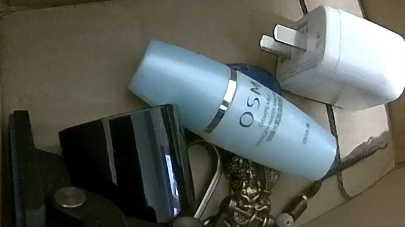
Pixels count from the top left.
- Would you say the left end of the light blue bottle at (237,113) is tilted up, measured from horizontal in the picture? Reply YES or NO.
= YES
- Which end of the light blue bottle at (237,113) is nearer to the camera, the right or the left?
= Left
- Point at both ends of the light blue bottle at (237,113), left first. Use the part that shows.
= (140,60) and (331,167)
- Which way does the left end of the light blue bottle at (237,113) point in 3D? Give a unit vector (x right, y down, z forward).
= (-0.84, -0.45, -0.31)
